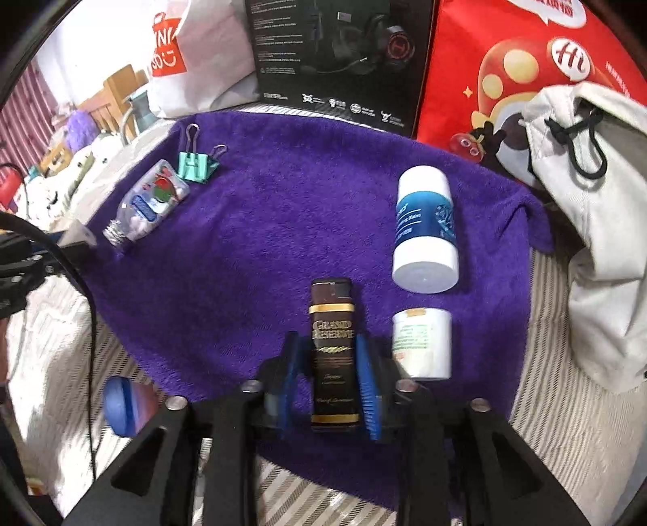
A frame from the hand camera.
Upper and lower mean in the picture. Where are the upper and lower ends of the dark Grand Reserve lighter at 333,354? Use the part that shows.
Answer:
330,278 and 336,429
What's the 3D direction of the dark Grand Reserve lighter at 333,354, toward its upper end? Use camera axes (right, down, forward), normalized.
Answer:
(-0.02, -0.87, 0.50)
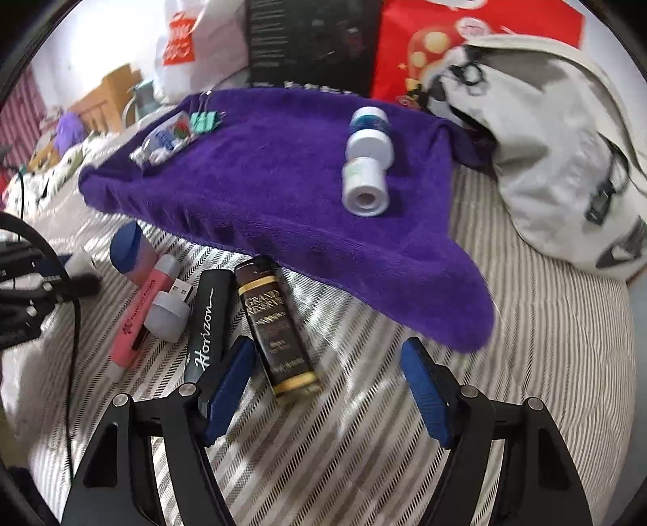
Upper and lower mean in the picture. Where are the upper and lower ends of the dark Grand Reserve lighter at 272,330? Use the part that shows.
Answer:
249,259 and 299,399
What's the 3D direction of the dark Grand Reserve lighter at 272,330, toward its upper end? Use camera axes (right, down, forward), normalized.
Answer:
(-0.39, -0.77, 0.50)
